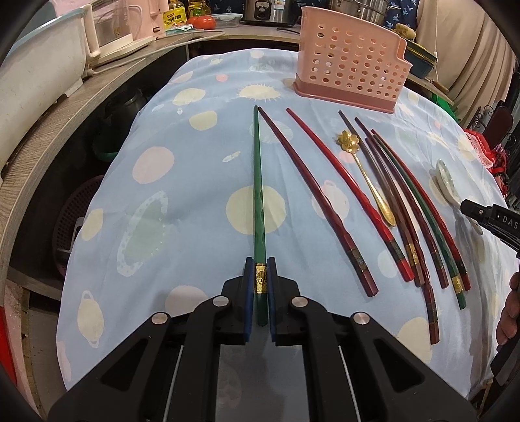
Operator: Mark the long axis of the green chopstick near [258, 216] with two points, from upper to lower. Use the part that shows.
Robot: [256, 106] and [262, 326]
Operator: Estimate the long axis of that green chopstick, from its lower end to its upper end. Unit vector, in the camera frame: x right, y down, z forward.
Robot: x=-0.03, y=-0.83, z=0.56
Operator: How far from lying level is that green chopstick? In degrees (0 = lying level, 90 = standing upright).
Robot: 3 degrees
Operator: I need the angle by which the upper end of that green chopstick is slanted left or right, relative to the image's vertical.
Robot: 2 degrees left
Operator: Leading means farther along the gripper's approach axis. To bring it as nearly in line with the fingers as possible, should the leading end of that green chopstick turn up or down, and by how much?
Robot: turn it 41 degrees down
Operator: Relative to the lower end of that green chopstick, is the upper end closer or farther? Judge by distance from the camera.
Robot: farther
